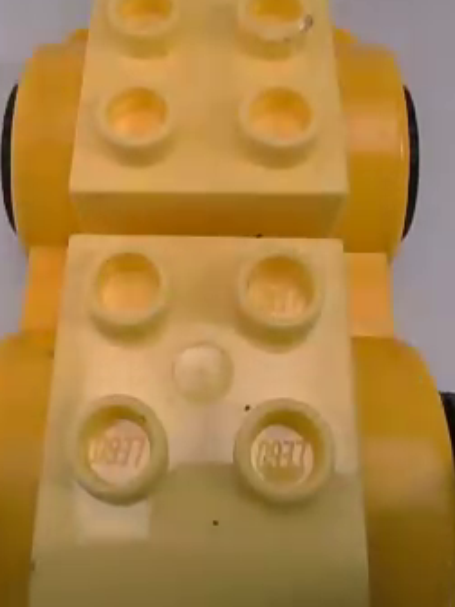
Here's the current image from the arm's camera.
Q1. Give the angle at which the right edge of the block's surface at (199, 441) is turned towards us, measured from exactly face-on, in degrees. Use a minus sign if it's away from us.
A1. 0

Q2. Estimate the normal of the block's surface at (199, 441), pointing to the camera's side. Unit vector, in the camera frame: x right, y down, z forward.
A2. [0.03, -0.29, -0.96]

